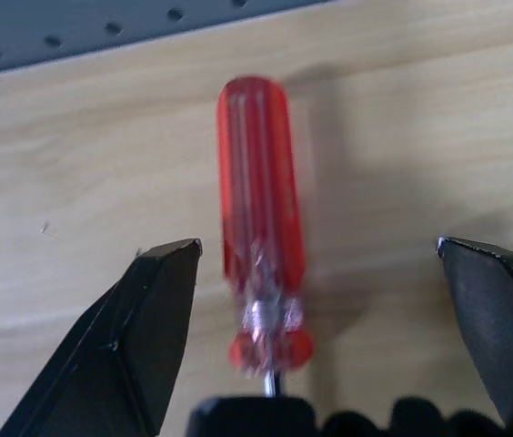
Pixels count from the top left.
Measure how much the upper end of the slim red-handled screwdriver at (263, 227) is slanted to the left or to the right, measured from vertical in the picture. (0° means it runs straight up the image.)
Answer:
To the left by 6 deg
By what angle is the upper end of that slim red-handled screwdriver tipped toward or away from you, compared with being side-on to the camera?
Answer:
Away from me by 14 deg
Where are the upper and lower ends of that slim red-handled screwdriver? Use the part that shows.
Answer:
(247, 76) and (278, 381)
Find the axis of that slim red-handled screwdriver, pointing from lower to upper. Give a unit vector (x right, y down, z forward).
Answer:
(-0.09, -0.97, 0.22)
